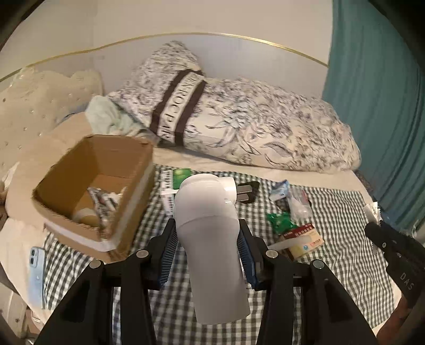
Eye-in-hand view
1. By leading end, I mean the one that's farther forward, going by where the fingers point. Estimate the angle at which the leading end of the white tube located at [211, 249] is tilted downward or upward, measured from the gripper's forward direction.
45° up.
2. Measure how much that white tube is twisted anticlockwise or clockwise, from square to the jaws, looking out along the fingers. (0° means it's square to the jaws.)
15° anticlockwise.
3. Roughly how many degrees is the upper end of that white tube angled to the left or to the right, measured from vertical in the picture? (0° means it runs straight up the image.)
11° left.
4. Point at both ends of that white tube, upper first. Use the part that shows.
[197, 174] and [227, 322]
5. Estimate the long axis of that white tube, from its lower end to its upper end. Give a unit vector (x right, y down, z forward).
x=-0.20, y=-0.83, z=0.52
